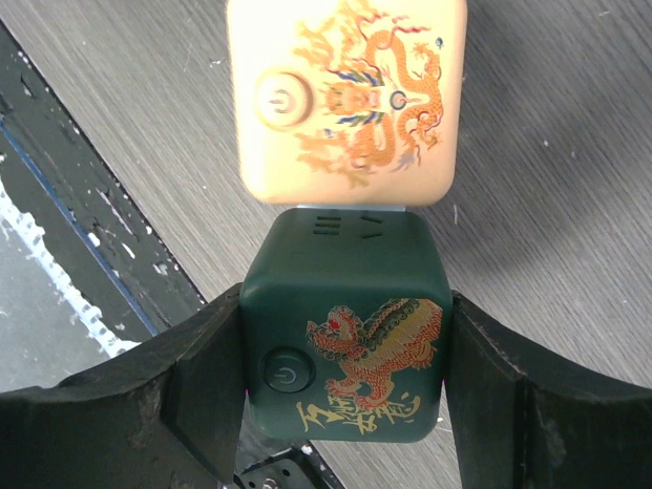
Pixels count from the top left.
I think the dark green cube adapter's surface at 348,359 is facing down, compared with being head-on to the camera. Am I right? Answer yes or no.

yes

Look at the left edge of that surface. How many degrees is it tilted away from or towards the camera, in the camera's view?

3 degrees away from the camera

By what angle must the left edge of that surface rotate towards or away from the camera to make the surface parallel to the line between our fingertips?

turn it 2 degrees towards the camera

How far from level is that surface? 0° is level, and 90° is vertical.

21 degrees

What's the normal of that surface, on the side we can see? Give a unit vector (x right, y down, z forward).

[-0.09, 0.37, -0.93]

